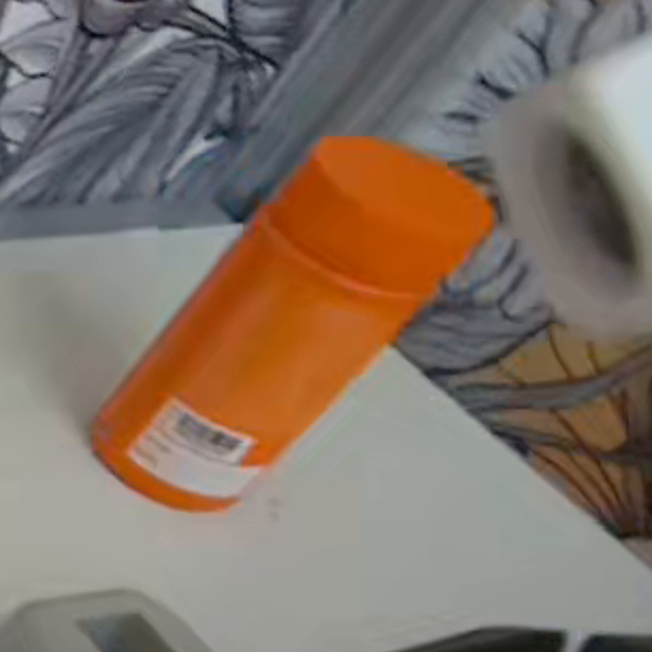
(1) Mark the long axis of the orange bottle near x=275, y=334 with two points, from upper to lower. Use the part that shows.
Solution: x=424, y=154 and x=144, y=493
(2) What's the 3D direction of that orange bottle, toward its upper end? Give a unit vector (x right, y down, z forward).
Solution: (0.53, -0.77, -0.35)
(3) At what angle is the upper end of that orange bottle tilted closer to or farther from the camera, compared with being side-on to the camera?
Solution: Closer by 21°.
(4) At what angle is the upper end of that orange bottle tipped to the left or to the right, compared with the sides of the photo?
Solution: Right by 40°.
